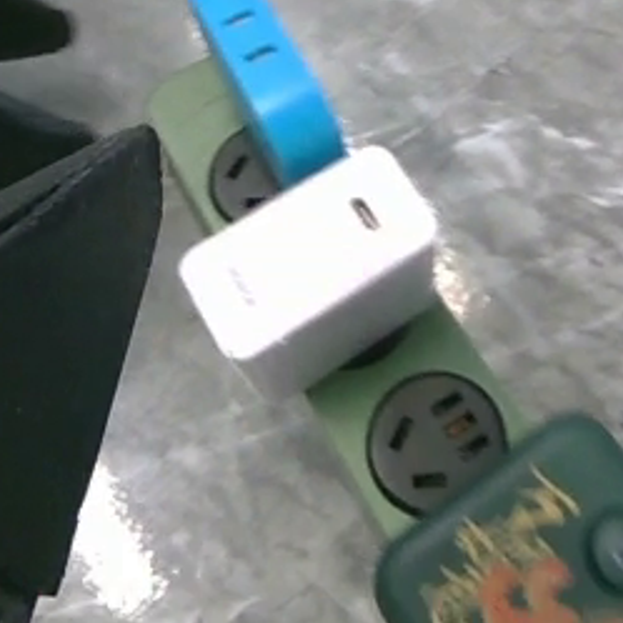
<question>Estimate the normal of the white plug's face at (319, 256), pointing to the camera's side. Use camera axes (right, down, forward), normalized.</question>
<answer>(0.00, -0.10, -1.00)</answer>
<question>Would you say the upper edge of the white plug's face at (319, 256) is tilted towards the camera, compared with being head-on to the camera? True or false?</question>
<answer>False</answer>
